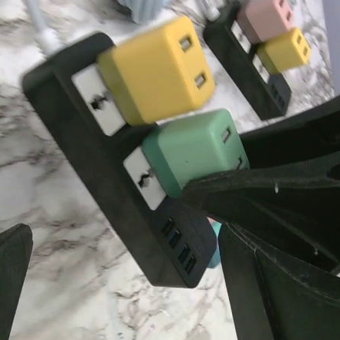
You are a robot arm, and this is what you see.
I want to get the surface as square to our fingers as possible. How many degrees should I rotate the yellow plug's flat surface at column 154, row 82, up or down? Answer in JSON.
{"turn": "down", "degrees": 11}
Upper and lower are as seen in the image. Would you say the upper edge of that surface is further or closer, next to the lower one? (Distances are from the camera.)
closer
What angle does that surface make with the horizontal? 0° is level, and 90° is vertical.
77 deg
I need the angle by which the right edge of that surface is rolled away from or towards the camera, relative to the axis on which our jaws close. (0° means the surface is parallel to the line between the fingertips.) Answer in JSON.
{"direction": "towards", "degrees": 27}
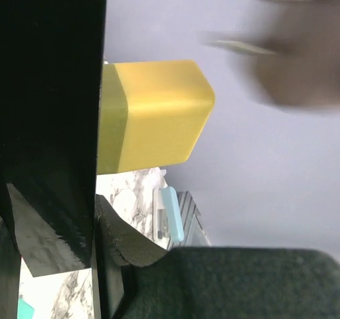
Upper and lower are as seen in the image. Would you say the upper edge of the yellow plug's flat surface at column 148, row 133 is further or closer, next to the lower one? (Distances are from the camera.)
closer
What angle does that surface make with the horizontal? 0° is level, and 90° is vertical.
64 deg
